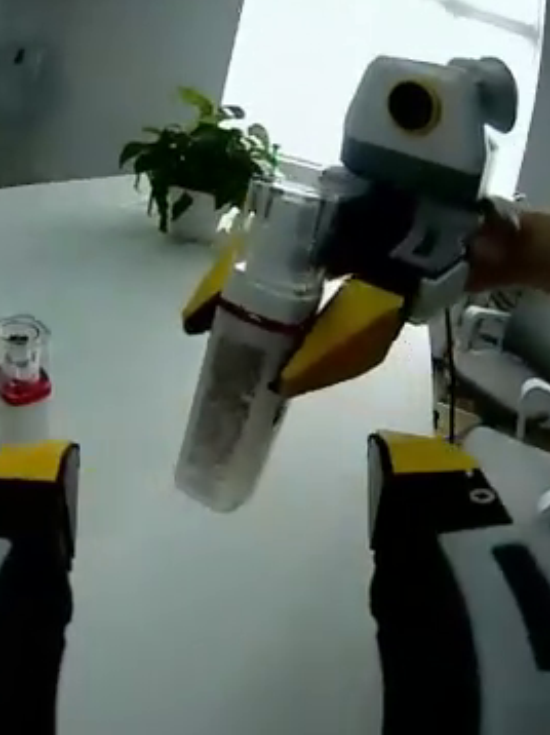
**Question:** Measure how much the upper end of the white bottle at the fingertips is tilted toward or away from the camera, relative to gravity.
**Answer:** away by 8 degrees

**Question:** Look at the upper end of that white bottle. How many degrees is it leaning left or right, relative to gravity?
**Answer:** left by 1 degree

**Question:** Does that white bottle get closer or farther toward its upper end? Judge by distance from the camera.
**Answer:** closer

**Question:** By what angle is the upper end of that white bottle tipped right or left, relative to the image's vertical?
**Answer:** right by 15 degrees

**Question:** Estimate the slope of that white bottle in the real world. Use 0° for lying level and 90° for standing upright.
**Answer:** 82 degrees

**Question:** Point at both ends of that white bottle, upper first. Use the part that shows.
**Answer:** [296, 184] and [207, 507]

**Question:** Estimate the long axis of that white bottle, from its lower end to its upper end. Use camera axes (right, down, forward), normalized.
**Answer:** x=0.25, y=-0.88, z=-0.39

